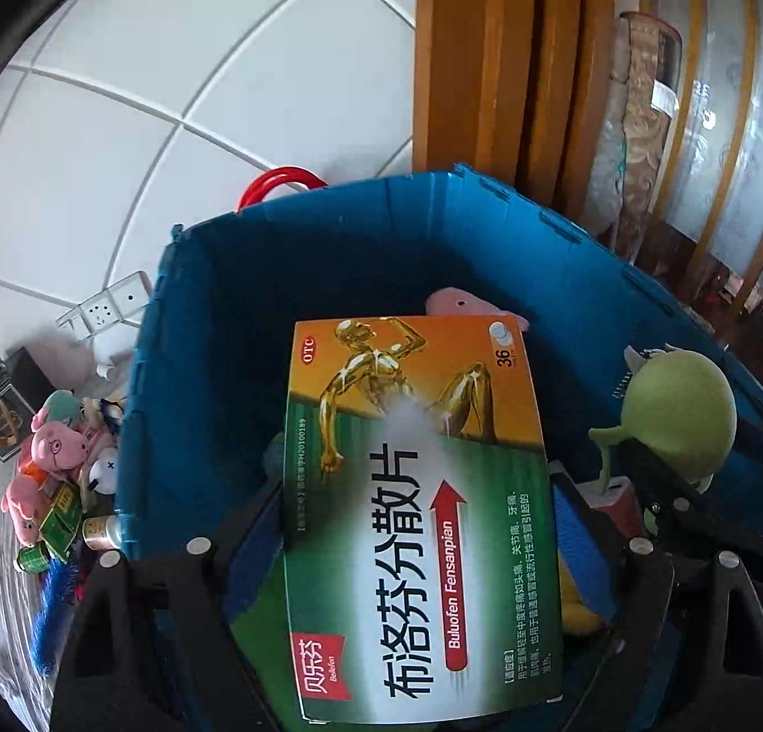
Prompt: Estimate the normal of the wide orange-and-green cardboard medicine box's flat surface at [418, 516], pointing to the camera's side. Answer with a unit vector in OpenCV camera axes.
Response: [-0.06, -0.45, -0.89]

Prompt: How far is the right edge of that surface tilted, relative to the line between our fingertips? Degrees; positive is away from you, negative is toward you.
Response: 1

